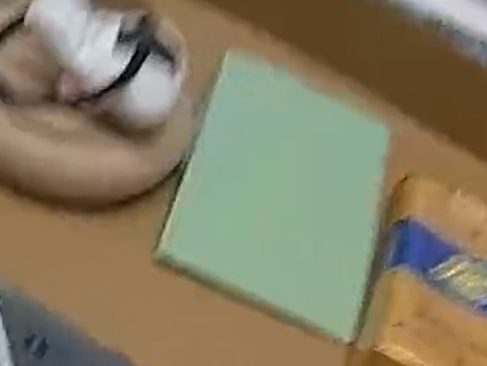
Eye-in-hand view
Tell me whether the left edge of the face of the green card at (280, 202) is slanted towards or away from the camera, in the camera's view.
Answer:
towards the camera
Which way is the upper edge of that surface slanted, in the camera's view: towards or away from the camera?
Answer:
away from the camera
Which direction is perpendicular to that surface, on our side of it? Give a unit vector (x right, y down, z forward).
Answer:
x=0.38, y=-0.55, z=-0.75
